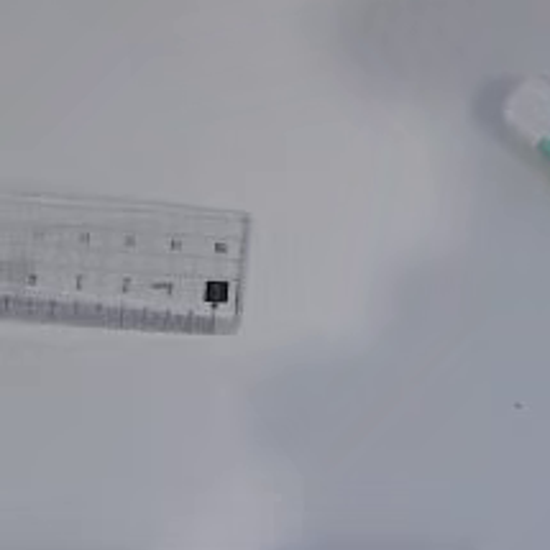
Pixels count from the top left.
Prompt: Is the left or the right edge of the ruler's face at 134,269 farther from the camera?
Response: Left

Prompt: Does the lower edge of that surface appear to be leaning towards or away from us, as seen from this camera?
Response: Towards

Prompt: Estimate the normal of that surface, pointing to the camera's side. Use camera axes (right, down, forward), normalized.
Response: (-0.36, -0.18, -0.92)

